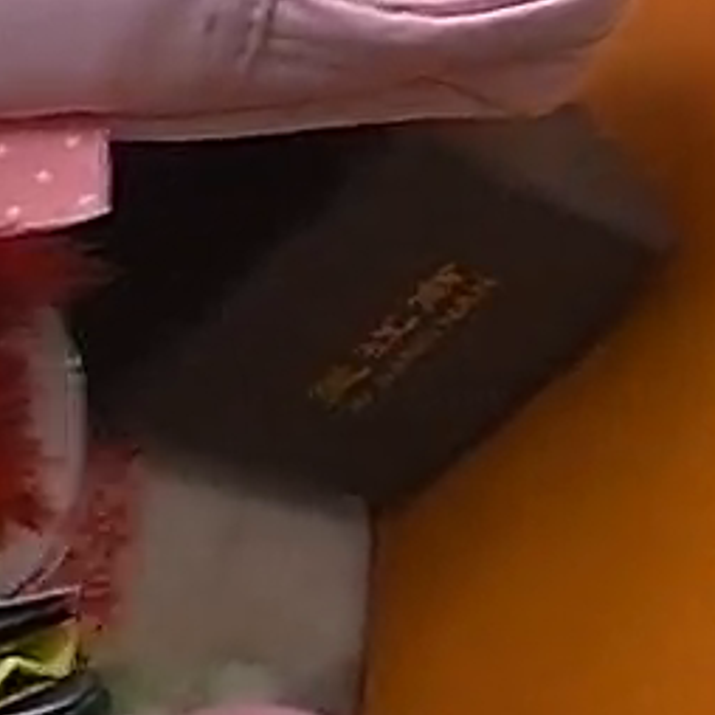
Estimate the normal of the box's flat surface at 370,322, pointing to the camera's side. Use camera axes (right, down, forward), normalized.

x=0.32, y=0.78, z=-0.54

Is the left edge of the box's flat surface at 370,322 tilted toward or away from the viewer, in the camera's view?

toward

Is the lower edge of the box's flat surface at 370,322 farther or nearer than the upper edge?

farther

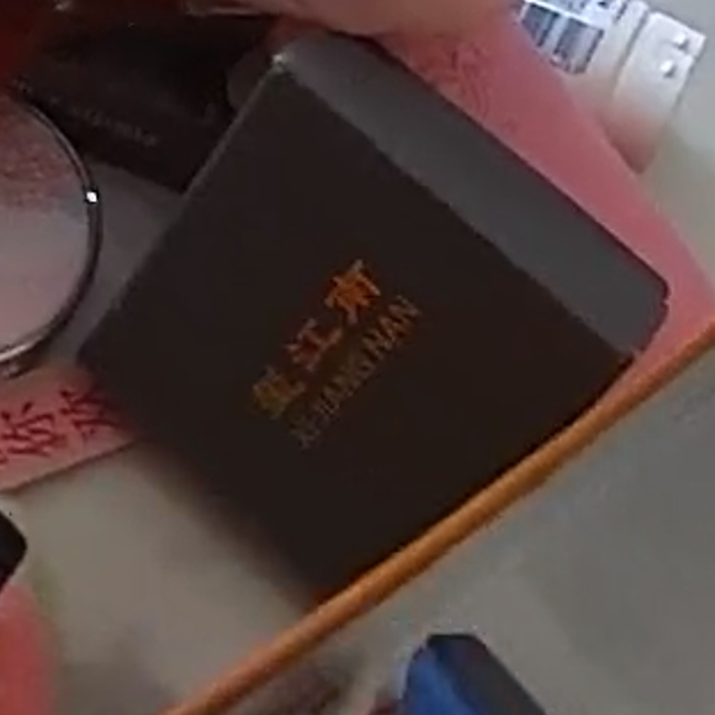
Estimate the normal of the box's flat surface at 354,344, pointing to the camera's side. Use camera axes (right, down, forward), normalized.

x=-0.41, y=0.39, z=-0.83

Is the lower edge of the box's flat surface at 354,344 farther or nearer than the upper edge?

farther

